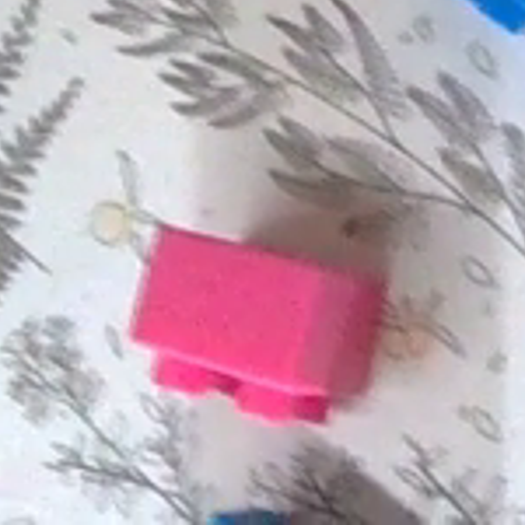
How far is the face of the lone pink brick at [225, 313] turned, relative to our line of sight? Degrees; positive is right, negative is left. -26
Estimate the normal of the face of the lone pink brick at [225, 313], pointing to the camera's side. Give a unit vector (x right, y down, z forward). (-0.41, -0.15, -0.90)
